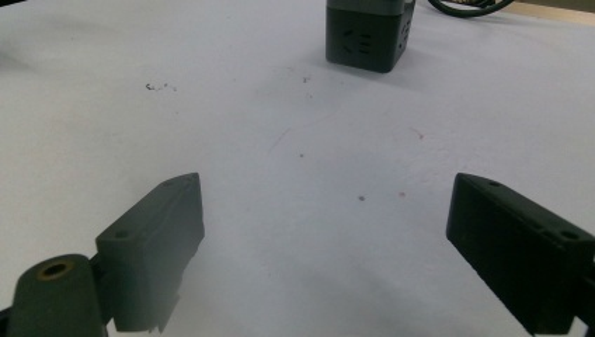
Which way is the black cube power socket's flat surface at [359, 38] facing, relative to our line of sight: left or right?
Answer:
left
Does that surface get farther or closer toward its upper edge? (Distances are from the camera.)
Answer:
closer
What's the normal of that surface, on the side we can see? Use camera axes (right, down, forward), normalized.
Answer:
(-0.47, 0.65, -0.59)
